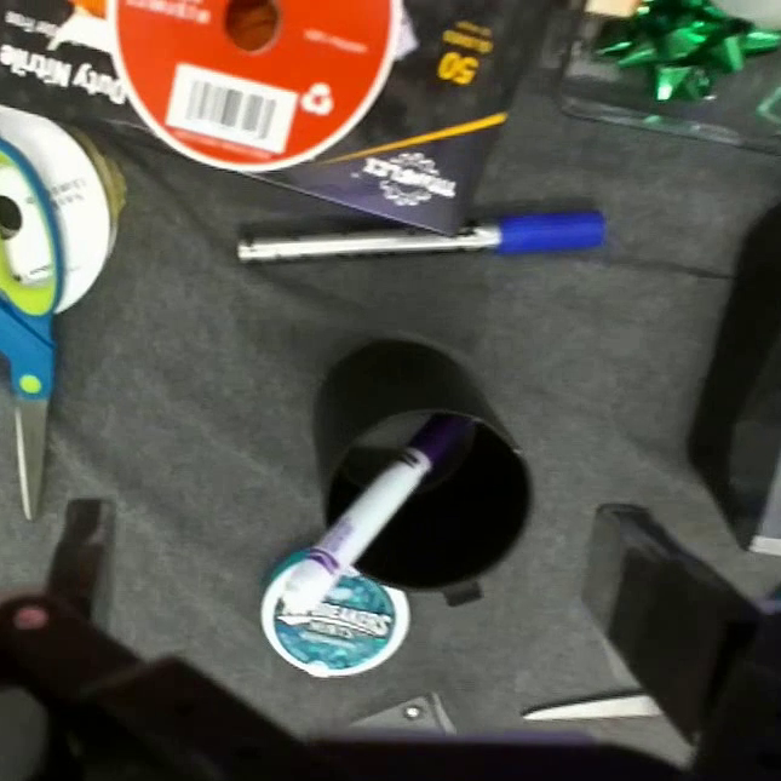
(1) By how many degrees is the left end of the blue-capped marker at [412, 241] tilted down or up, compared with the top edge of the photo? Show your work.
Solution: Ends: left [237, 251]; right [605, 230]
Result: 3 degrees down
